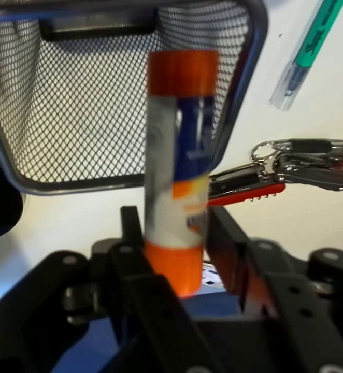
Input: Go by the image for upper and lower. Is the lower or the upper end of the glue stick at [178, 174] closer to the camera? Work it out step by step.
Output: Ends: lower [175, 296]; upper [181, 49]
Axis, upper to lower (right, down, forward): x=-0.02, y=0.94, z=0.33
Result: the upper end
